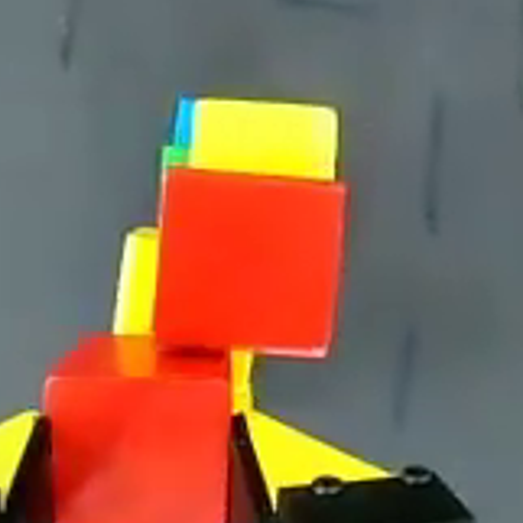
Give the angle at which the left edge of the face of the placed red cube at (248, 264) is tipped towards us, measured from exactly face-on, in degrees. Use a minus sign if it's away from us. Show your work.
Normal (right, down, forward): [0.08, 0.11, -0.99]
Result: 4

